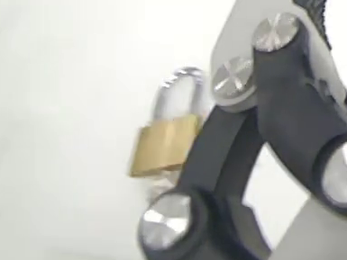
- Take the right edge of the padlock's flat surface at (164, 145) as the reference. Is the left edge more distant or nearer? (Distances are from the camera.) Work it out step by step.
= Normal (right, down, forward): (-0.64, -0.30, -0.71)
Result: More distant.
